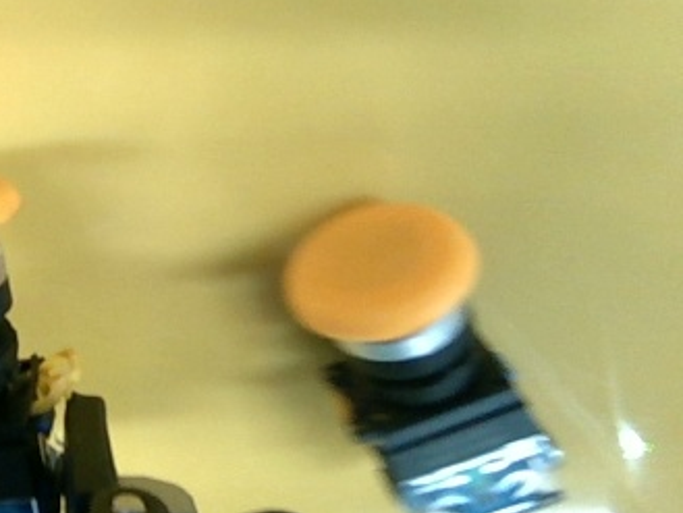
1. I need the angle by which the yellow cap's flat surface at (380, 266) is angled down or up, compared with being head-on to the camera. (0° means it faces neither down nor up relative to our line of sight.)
31° up
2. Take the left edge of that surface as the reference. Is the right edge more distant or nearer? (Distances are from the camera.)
nearer
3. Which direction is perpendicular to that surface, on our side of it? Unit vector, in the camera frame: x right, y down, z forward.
x=-0.22, y=-0.51, z=-0.83
